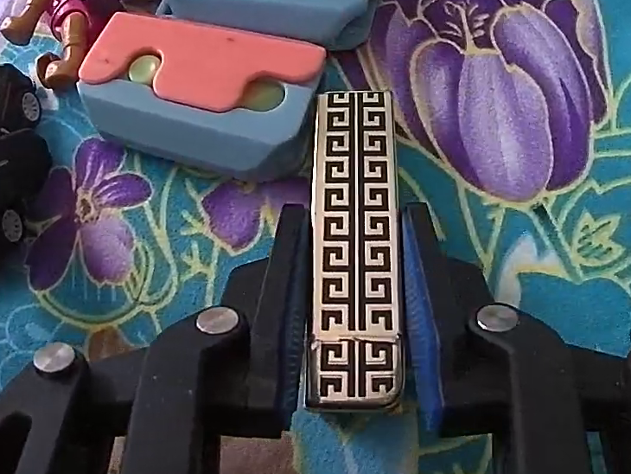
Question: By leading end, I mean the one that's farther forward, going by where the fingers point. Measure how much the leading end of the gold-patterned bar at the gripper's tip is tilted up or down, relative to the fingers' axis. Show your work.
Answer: Ends: upper (346, 91); lower (359, 411)
Axis, lower to upper (right, down, forward): (0.00, -0.93, 0.36)
Fingers: (0.05, -0.52, 0.85)
Result: up by 37°

